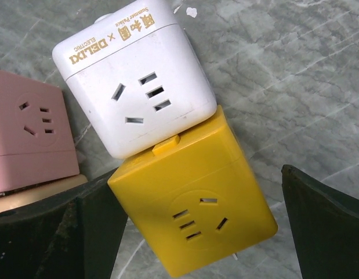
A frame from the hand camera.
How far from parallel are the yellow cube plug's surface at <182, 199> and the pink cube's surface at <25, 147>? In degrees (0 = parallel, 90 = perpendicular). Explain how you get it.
Normal (right, down, forward): (-0.12, 0.27, -0.96)
Other normal: (0.95, -0.25, -0.19)
Result: 90 degrees

